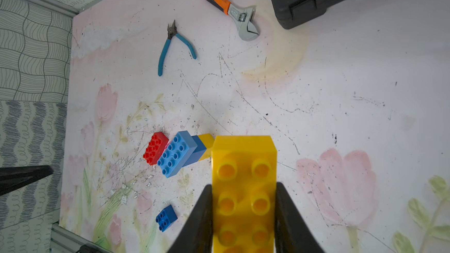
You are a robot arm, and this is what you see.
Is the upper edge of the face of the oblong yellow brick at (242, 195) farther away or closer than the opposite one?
closer
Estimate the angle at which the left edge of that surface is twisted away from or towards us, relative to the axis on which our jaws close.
2° towards us
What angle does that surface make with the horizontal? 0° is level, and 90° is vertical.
28°
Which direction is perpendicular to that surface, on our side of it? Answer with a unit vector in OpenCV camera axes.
x=-0.06, y=0.20, z=-0.98
